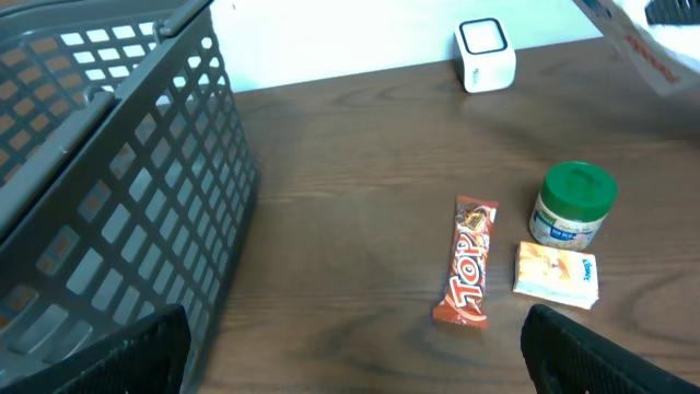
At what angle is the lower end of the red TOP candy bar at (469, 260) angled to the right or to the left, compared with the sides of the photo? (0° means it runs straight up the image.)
to the left by 7°
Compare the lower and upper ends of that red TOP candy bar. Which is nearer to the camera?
the lower end
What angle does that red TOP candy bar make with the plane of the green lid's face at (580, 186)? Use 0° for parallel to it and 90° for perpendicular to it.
1°
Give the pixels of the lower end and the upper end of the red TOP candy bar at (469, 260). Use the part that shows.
(461, 324) and (477, 198)
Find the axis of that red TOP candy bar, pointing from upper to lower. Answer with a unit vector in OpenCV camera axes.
x=-0.30, y=0.76, z=-0.58
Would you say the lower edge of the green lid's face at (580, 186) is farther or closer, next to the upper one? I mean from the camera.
closer
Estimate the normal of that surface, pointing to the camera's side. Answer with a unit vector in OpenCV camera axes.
x=-0.19, y=-0.63, z=-0.75
